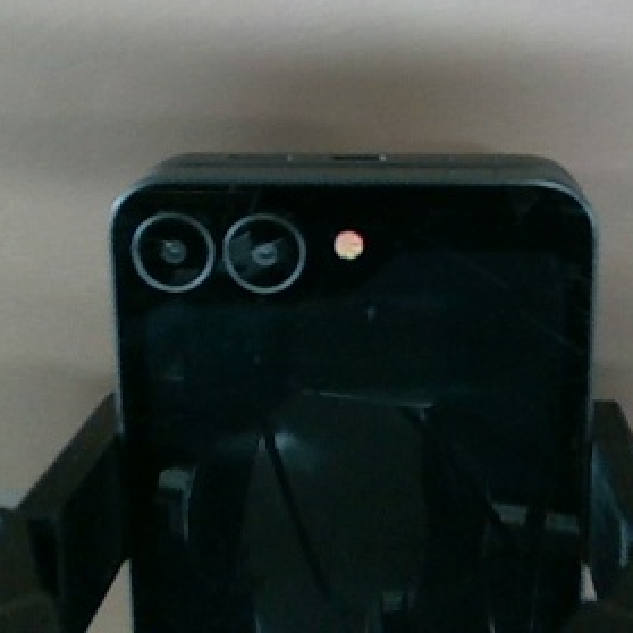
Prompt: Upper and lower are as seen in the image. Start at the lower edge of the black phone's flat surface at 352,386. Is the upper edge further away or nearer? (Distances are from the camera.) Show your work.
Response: Normal (right, down, forward): x=-0.10, y=0.35, z=-0.93
Result: Nearer

